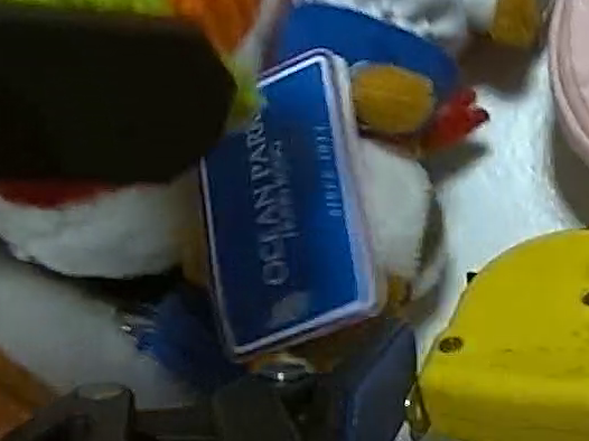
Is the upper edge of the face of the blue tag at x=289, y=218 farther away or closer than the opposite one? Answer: Farther away.
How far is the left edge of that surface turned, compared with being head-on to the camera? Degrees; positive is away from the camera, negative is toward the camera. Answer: 27
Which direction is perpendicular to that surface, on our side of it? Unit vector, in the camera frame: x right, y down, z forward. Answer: [-0.44, -0.28, -0.85]
